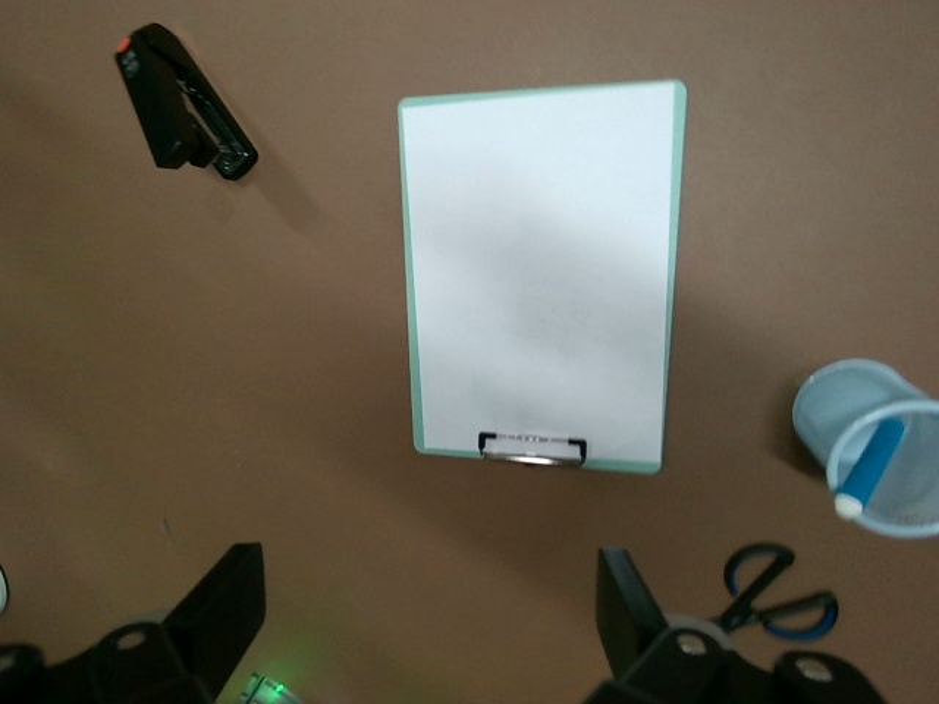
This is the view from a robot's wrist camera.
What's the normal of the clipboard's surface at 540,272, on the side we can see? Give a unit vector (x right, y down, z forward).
x=-0.26, y=0.23, z=-0.94
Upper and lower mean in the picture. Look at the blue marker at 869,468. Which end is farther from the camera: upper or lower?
Upper.
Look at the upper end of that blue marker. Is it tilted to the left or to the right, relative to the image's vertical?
Right.
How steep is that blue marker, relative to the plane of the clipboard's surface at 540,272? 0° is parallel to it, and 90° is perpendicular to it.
52°.
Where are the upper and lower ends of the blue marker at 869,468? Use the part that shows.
897,419 and 841,517
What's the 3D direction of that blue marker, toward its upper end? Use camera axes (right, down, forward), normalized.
x=0.71, y=-0.46, z=0.54
